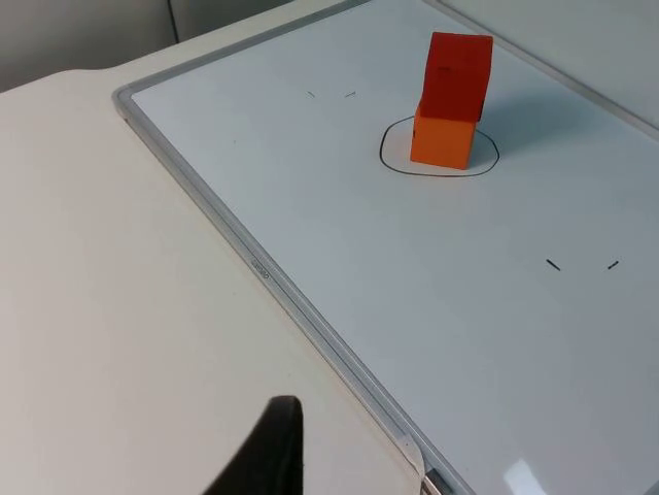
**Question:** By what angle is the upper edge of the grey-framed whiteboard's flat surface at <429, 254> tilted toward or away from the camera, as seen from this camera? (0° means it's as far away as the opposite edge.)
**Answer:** 41° away

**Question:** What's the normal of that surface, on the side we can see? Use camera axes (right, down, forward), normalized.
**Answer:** x=-0.03, y=-0.66, z=-0.75

